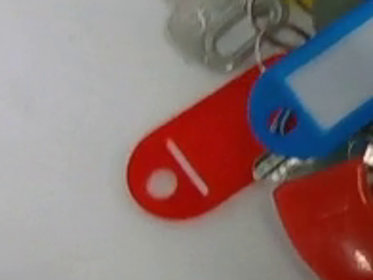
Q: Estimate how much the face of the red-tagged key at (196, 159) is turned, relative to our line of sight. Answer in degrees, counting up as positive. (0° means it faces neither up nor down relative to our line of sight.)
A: 10
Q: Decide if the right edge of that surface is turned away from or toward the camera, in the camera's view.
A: Toward the camera
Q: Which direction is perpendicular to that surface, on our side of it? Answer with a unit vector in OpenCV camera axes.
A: [-0.27, -0.20, -0.94]
